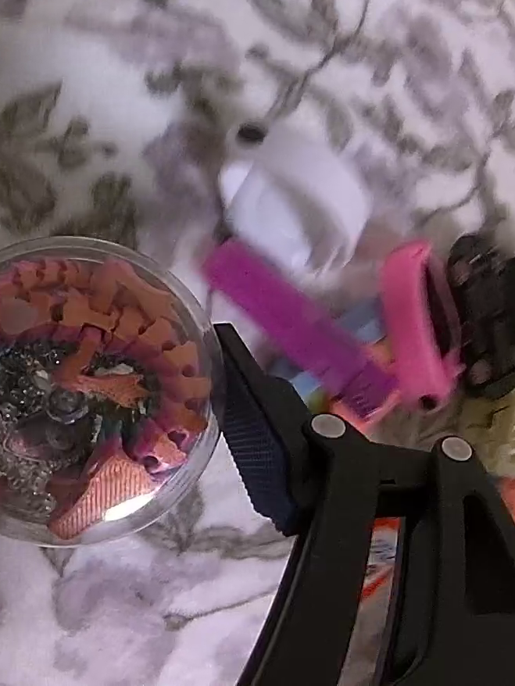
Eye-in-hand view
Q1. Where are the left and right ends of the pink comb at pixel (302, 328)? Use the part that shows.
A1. (215, 246) and (384, 411)

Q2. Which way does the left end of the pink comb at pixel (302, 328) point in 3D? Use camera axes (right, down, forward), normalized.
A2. (-0.70, -0.70, 0.12)

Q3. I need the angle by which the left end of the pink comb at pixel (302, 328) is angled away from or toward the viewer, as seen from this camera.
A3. 4° away

